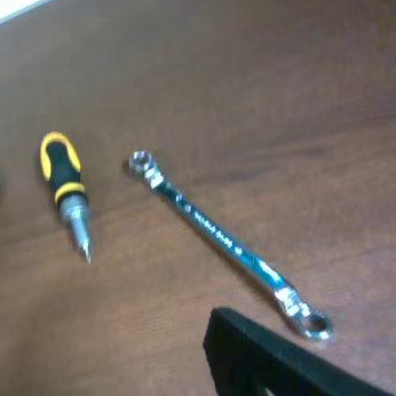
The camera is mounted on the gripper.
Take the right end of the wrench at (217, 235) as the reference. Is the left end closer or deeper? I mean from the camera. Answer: Deeper
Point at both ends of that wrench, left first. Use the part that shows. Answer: (129, 157) and (331, 335)
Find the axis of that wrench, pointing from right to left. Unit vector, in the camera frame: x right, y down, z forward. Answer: x=-0.65, y=-0.59, z=0.48
